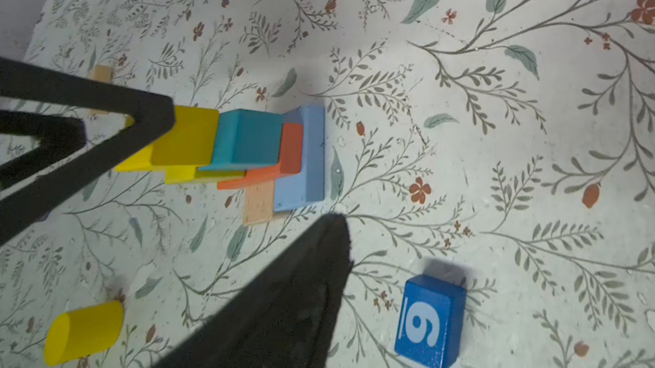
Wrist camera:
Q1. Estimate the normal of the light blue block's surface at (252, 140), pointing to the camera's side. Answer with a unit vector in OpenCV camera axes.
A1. (0.67, -0.05, -0.74)

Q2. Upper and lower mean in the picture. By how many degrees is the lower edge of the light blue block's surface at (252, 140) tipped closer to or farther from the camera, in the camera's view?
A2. closer to the camera by 7 degrees

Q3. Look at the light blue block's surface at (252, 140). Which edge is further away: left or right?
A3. the right edge

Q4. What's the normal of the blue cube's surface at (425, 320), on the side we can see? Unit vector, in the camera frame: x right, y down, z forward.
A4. (-0.73, -0.04, -0.68)

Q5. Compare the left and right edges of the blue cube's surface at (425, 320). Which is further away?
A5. the left edge

